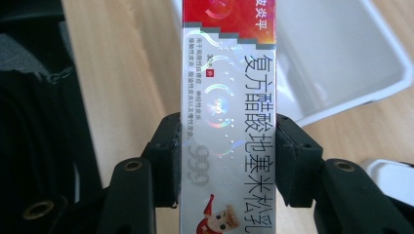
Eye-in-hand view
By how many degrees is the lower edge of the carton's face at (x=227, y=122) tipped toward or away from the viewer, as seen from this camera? Toward the viewer by 2 degrees.
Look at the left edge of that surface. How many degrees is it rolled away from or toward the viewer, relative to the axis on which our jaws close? Away from the viewer by 2 degrees.
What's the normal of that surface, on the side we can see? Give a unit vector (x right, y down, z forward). [-0.03, -0.05, -1.00]
